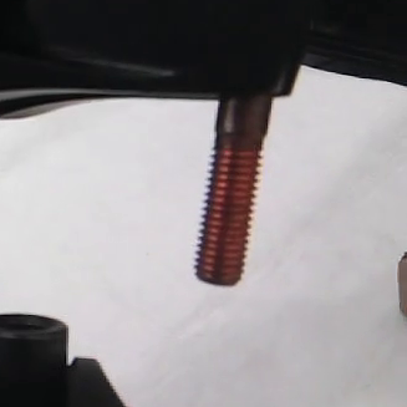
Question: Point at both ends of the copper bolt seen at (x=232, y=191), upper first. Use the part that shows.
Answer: (x=246, y=94) and (x=218, y=284)

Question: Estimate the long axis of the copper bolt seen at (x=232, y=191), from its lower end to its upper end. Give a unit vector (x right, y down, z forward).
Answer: x=0.13, y=-0.97, z=-0.18

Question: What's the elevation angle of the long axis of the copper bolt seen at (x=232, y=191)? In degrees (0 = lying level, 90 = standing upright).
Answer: 50°

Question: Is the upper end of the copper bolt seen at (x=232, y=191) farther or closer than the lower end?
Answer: Closer

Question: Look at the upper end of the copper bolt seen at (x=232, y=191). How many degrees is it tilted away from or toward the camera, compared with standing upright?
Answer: 33° away

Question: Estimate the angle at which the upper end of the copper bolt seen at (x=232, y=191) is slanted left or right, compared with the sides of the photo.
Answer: 9° right

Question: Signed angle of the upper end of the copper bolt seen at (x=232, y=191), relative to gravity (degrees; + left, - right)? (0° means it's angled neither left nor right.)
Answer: -27

